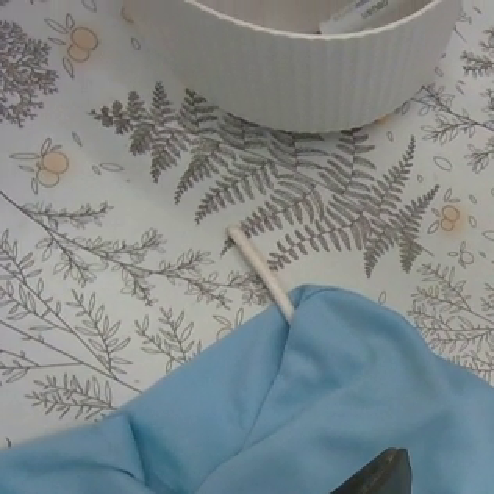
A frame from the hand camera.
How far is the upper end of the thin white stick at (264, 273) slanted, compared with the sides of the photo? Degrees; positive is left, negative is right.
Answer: 34
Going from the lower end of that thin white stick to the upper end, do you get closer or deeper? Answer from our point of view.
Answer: deeper
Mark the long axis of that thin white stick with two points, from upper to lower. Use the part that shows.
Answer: (232, 225) and (295, 319)
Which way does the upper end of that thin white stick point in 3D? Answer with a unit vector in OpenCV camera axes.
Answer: [-0.49, -0.78, 0.39]
